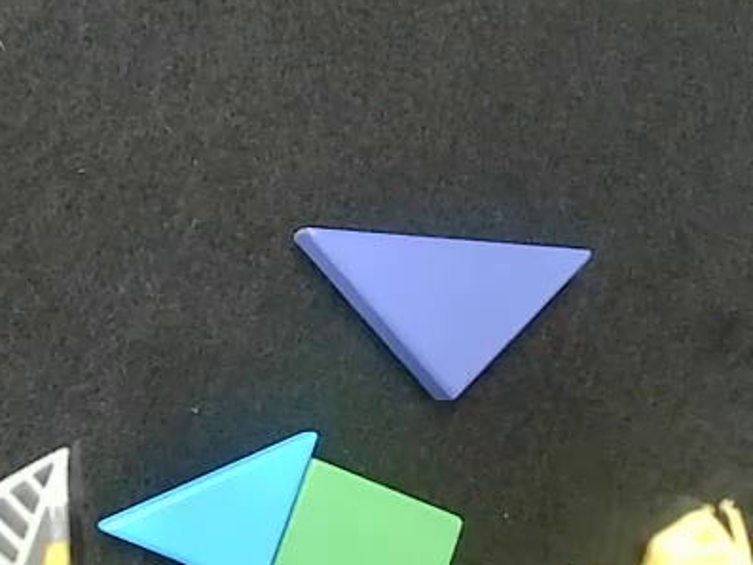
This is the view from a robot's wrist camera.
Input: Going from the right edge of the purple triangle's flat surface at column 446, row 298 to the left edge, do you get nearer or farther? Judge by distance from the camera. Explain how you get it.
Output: Normal (right, down, forward): [0.40, -0.16, -0.90]
Result: Nearer.
